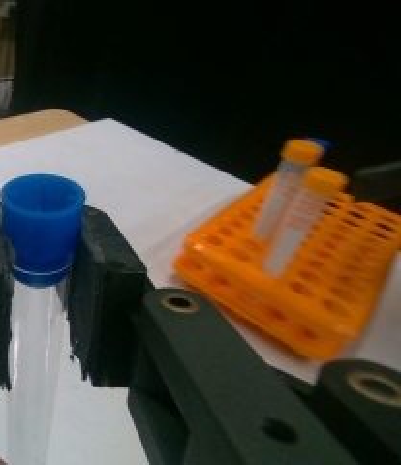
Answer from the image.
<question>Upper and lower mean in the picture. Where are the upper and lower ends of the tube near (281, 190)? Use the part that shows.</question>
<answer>(309, 139) and (256, 238)</answer>
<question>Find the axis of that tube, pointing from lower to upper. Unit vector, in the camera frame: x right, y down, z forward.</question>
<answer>(0.30, -0.79, -0.54)</answer>
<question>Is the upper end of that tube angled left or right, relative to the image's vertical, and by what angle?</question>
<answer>28 degrees right</answer>
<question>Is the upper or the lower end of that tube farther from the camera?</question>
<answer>Lower</answer>
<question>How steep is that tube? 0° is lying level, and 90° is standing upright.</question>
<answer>84 degrees</answer>
